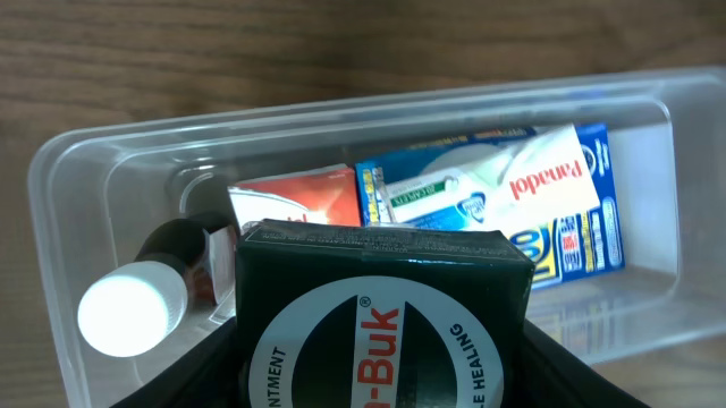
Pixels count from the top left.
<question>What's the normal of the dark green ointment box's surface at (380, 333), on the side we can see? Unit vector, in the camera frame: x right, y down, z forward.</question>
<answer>(-0.01, 0.18, -0.98)</answer>
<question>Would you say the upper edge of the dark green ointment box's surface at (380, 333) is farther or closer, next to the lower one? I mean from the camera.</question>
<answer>Closer</answer>
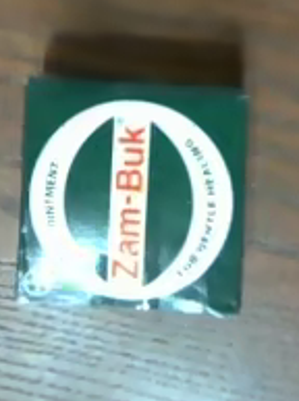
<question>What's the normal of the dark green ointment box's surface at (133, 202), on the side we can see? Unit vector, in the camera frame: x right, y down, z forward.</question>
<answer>(-0.03, 0.24, -0.97)</answer>
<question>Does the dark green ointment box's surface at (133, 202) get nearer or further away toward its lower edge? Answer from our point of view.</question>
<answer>Further away</answer>
